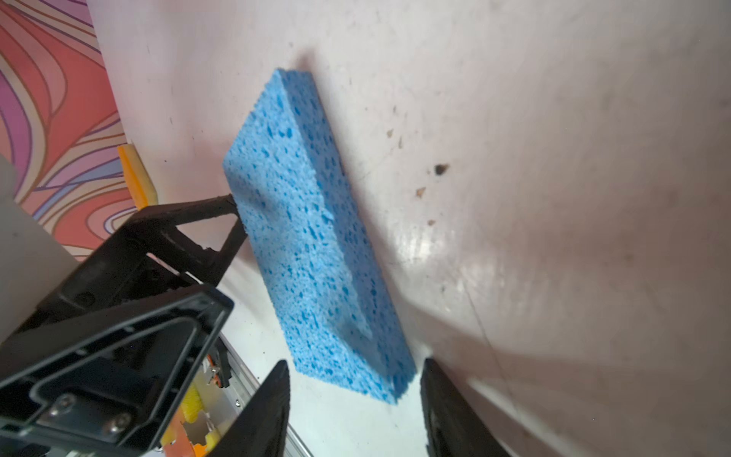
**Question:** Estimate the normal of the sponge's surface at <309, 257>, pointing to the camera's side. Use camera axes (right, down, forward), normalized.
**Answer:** x=-0.64, y=0.28, z=-0.71

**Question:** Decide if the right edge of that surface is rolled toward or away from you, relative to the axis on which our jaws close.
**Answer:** Toward.

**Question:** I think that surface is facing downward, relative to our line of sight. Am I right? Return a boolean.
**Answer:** True

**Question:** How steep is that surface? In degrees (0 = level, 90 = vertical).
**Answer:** 1 deg.

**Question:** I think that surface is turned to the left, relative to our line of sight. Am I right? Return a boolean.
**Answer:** True

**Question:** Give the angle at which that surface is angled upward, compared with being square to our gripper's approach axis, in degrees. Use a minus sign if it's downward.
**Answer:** 5

